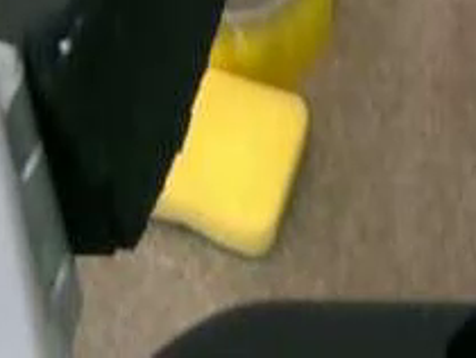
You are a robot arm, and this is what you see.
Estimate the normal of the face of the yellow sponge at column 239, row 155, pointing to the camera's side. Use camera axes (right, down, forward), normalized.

[-0.05, -0.44, -0.90]

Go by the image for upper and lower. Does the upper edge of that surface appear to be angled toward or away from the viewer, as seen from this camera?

away from the viewer

